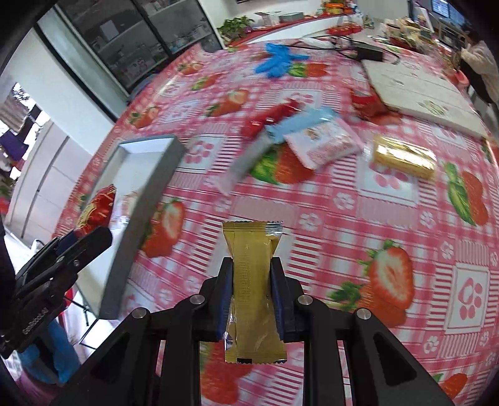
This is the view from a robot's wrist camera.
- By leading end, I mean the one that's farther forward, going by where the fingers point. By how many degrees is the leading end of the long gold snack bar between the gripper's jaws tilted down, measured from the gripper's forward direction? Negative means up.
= -41
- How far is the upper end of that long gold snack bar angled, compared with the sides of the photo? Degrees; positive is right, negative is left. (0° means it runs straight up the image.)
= -1
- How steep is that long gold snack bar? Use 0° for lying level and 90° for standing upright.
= 8 deg
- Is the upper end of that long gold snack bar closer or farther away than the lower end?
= farther away
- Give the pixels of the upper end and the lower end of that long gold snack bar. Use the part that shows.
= (250,221) and (253,363)
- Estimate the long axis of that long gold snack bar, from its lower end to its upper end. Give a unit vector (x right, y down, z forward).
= [-0.01, -0.79, 0.61]
